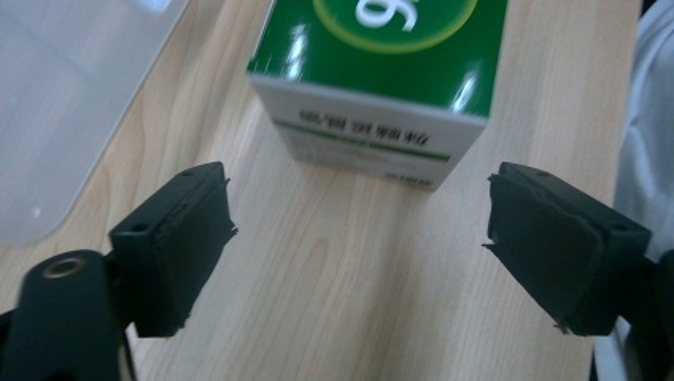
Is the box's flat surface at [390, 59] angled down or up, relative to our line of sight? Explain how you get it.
Normal (right, down, forward): x=-0.07, y=-0.22, z=-0.97
Result: up
